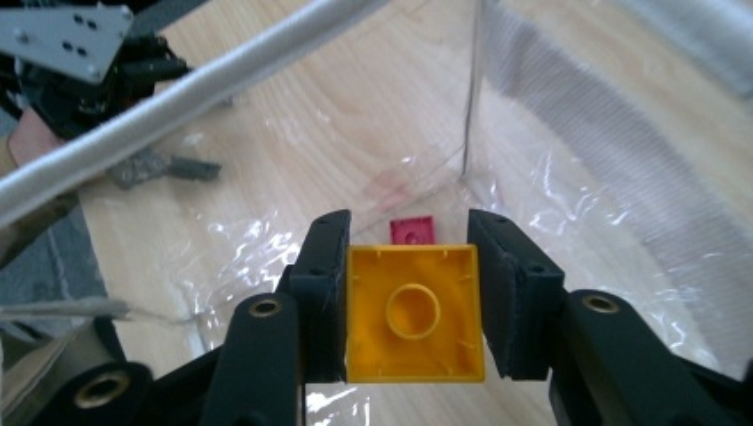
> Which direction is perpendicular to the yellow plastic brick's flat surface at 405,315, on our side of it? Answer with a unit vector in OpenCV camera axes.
[0.01, -0.18, -0.98]
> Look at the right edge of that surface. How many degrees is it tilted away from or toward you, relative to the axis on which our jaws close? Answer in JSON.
{"direction": "none", "degrees": 0}
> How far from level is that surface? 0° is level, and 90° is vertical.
14 degrees.
